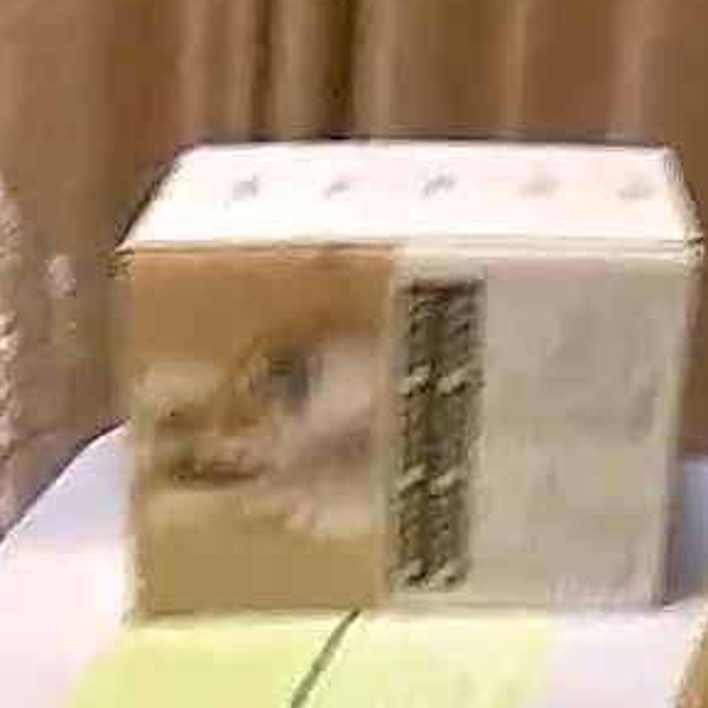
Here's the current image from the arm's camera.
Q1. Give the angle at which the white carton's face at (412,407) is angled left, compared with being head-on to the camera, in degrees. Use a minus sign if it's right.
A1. 1

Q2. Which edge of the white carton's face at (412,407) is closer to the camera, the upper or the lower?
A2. the upper edge

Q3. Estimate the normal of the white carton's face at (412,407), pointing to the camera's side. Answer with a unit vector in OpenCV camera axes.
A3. [-0.05, 0.33, -0.94]

